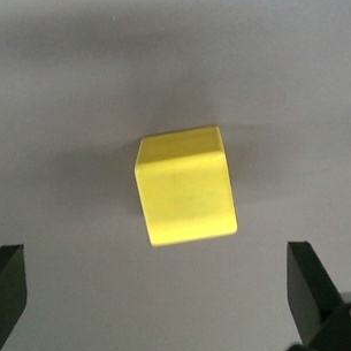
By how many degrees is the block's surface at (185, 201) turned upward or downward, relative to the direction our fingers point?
7 deg downward

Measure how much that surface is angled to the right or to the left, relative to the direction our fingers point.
1 deg to the left

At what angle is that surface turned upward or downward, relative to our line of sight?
27 deg downward

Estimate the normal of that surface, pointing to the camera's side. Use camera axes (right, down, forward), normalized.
x=-0.02, y=0.41, z=-0.91

